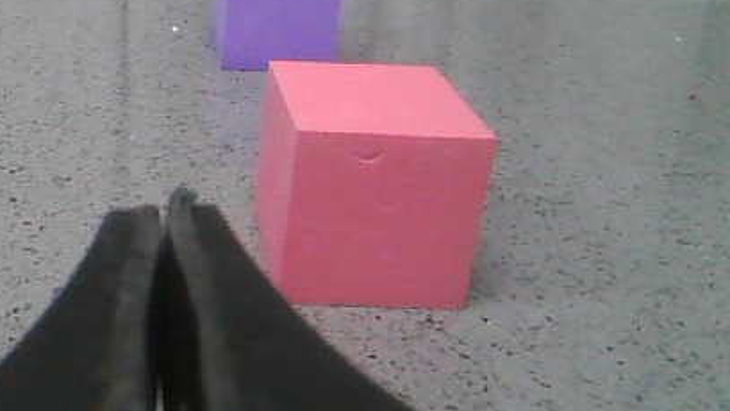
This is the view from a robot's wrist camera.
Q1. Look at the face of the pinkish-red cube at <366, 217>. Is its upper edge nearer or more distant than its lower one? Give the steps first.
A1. Normal (right, down, forward): (0.18, 0.50, -0.84)
Result: Nearer

